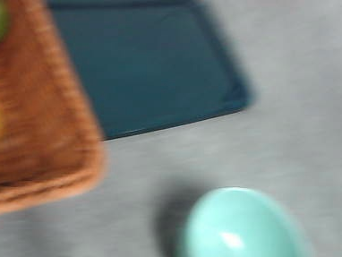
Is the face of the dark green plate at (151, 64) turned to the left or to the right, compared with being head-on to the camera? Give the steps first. Normal (right, down, forward): [0.50, -0.50, -0.71]
Result: To the right
